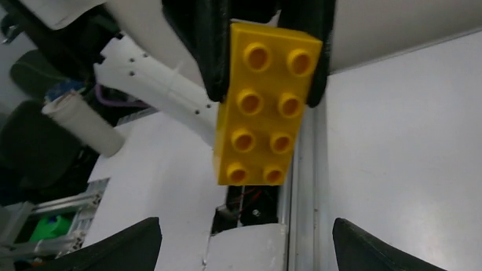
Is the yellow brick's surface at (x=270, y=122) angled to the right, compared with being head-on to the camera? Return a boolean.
True
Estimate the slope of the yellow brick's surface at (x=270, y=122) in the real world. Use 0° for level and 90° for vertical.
76°
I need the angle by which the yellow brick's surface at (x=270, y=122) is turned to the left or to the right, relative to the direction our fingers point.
Right by 12°
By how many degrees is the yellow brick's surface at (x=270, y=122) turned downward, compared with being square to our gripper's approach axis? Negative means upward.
-17
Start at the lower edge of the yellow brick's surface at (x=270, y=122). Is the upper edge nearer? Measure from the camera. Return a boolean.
True
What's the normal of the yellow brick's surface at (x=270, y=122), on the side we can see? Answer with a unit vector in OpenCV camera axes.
[0.15, 0.40, -0.91]
